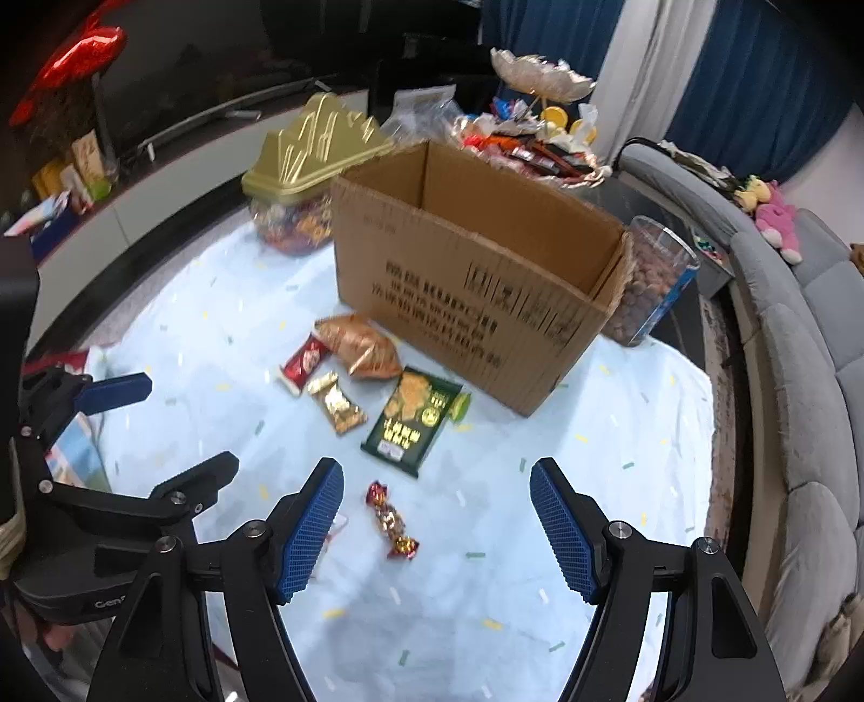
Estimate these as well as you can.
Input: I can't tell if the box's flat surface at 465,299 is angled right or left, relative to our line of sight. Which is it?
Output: left
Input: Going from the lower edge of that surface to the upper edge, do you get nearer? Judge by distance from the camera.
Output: yes
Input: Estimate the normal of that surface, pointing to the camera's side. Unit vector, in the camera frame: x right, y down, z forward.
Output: (-0.56, 0.64, -0.53)
